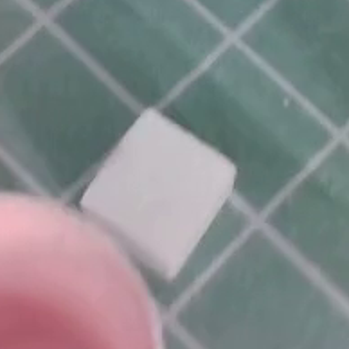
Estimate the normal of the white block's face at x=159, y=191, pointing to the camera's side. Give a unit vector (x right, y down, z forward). [0.07, -0.30, -0.95]
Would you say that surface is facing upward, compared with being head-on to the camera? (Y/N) Y
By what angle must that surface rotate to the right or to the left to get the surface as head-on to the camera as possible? Turn it to the left by 4 degrees.
